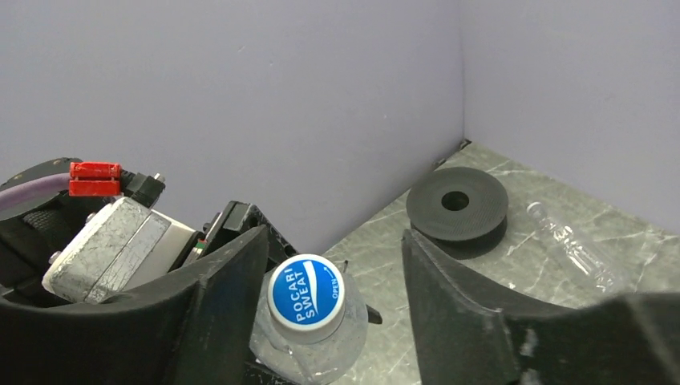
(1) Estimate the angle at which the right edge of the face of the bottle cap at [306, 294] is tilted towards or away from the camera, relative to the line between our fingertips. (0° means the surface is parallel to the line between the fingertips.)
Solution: 4 degrees away from the camera
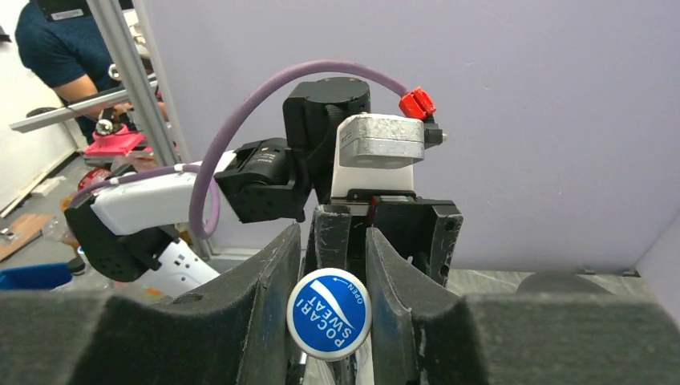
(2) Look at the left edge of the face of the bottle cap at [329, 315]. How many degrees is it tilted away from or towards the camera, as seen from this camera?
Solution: 4 degrees away from the camera
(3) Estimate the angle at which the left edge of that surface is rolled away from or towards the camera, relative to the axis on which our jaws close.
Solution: 1 degree away from the camera
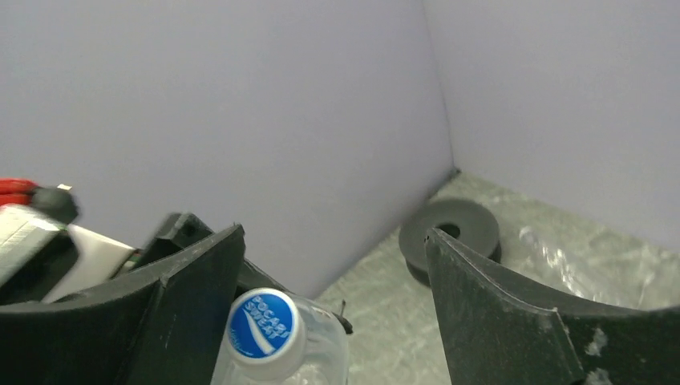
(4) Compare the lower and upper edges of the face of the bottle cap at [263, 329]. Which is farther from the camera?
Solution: the upper edge
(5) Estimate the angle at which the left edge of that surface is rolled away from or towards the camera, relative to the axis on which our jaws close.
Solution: 1 degree away from the camera
